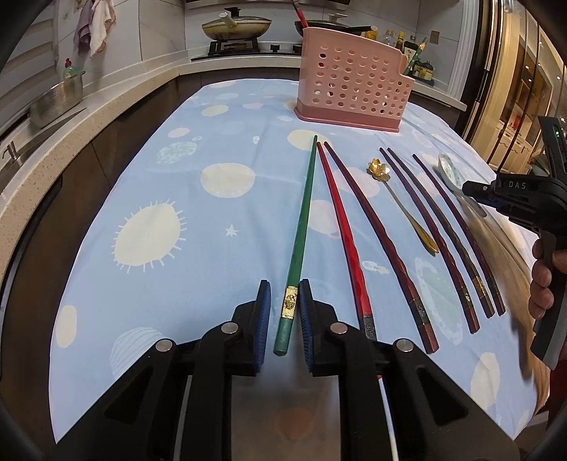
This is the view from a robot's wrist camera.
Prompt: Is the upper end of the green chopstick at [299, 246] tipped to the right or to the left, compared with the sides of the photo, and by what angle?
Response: right by 9 degrees

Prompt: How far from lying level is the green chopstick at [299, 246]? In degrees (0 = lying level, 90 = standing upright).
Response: 0 degrees

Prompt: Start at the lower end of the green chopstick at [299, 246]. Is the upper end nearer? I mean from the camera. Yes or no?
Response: no

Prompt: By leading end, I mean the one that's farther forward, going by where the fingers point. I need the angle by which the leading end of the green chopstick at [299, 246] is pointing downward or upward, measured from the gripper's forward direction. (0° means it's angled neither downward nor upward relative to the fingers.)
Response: up by 35 degrees

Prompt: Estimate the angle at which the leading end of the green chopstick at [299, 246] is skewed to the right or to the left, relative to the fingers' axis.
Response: right by 12 degrees

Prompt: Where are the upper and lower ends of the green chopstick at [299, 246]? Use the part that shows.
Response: [315, 135] and [279, 355]

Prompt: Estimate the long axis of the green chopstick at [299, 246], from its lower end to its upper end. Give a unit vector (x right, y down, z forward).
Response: x=0.18, y=-0.76, z=0.63

